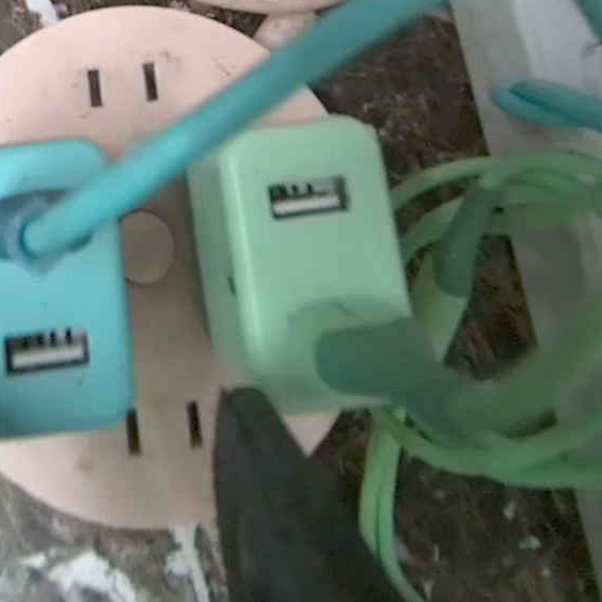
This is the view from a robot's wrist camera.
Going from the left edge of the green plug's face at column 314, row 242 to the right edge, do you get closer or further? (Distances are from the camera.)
further
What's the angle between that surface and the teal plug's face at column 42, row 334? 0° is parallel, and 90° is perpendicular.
3°
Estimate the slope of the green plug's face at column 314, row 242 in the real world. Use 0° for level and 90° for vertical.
2°
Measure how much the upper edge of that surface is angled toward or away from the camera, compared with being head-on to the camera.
toward by 3°
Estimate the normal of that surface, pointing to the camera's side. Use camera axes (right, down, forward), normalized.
x=0.32, y=0.11, z=-0.94
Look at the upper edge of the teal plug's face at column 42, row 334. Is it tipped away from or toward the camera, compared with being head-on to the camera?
toward
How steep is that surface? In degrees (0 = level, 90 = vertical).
5°
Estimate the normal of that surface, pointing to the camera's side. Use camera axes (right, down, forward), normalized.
x=0.36, y=0.15, z=-0.92
